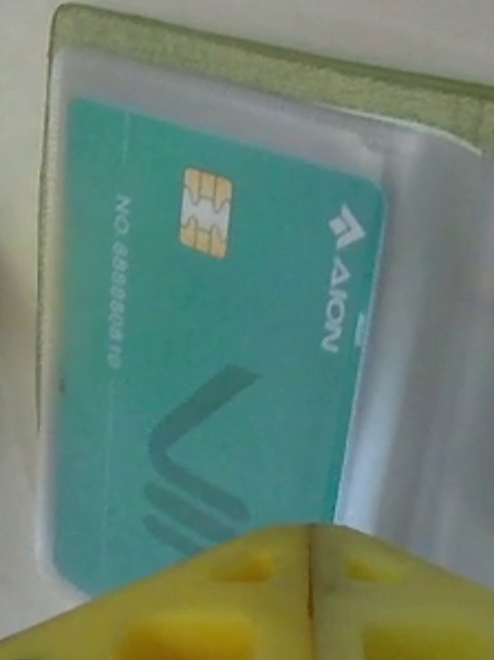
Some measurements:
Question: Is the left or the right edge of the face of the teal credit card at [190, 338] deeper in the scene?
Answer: Left

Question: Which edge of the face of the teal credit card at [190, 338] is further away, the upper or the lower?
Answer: Lower

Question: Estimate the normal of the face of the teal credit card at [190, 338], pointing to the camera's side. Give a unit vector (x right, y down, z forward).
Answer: x=-0.59, y=0.28, z=-0.75

